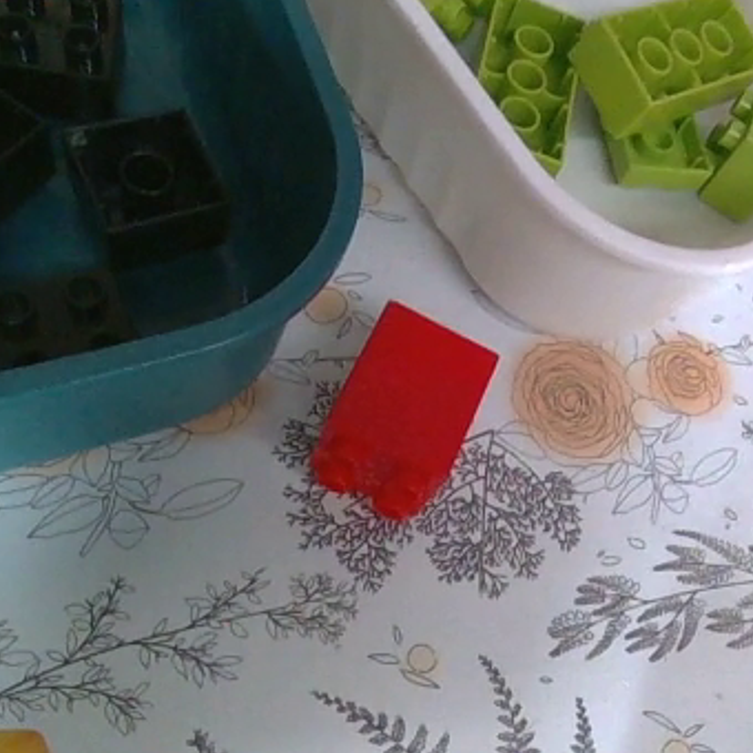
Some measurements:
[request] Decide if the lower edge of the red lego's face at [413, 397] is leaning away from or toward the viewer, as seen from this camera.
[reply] Toward
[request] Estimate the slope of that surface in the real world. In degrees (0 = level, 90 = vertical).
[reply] 0 deg
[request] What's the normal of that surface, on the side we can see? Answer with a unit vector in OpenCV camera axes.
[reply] x=0.21, y=-0.42, z=-0.88
